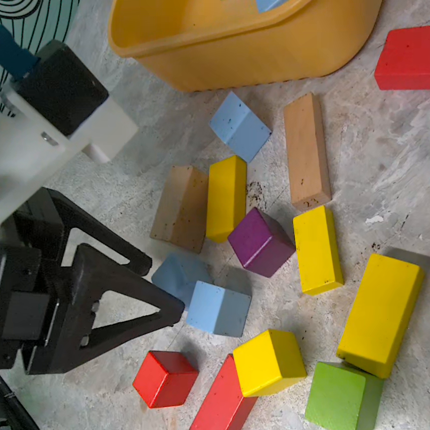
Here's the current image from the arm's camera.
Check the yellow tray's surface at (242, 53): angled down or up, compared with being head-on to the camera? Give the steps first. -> Normal (right, down, forward): x=-0.21, y=0.97, z=-0.11
Result: Down.
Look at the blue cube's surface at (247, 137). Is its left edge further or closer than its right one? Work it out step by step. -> Normal (right, down, forward): x=0.31, y=0.53, z=-0.79
Result: Closer.
